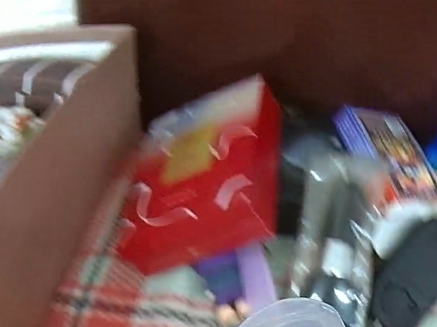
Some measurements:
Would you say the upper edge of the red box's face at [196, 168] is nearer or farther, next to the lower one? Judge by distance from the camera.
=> farther
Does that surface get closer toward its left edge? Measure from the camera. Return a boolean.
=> false
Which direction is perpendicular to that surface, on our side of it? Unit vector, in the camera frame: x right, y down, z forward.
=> (-0.49, -0.67, -0.55)
